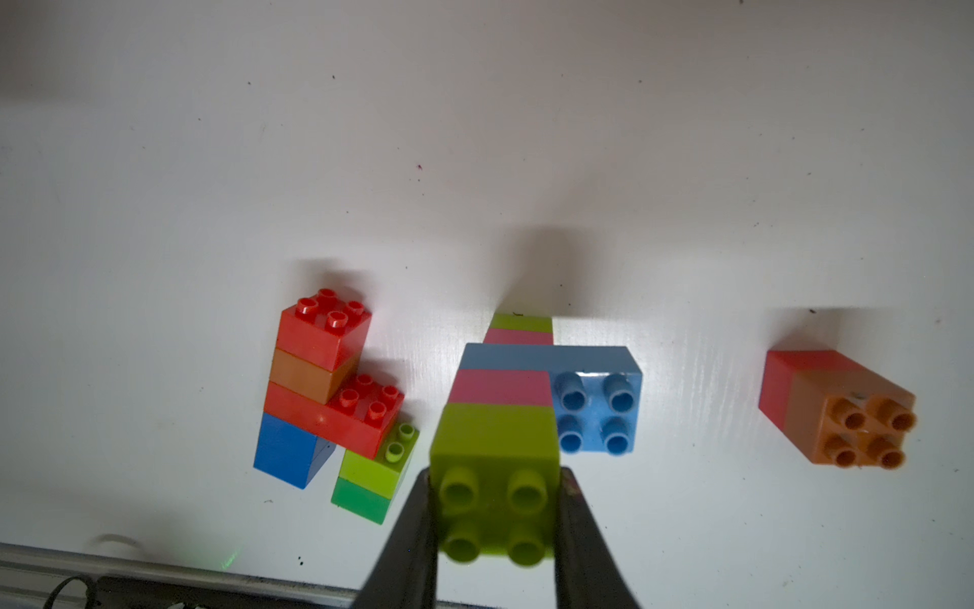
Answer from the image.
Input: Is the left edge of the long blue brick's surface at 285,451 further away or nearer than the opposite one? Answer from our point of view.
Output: further away
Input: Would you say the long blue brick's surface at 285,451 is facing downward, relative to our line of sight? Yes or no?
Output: yes
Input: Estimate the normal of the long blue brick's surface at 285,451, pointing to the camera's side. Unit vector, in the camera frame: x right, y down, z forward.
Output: [-0.08, 0.28, -0.96]
